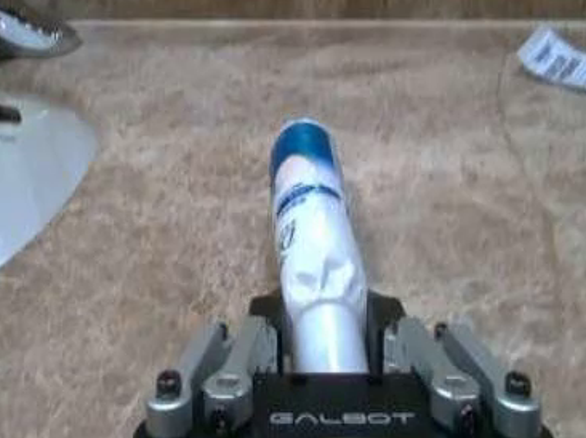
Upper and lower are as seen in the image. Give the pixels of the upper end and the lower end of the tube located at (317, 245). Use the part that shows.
(298, 118) and (337, 380)
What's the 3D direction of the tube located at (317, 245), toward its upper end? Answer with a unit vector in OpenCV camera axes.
x=-0.09, y=-0.61, z=0.79
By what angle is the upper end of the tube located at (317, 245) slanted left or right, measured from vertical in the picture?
8° left
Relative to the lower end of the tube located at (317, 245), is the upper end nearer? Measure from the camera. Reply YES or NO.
NO
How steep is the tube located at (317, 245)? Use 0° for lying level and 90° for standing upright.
64°
